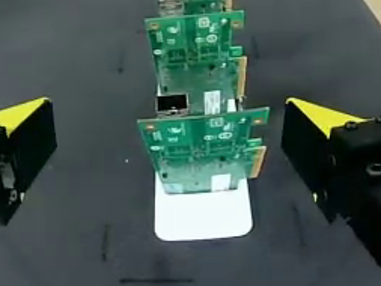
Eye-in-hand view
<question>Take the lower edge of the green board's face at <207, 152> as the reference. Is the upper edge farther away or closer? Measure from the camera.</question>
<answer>closer</answer>
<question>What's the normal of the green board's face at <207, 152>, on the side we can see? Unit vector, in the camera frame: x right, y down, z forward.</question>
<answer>[0.05, 0.89, -0.46]</answer>
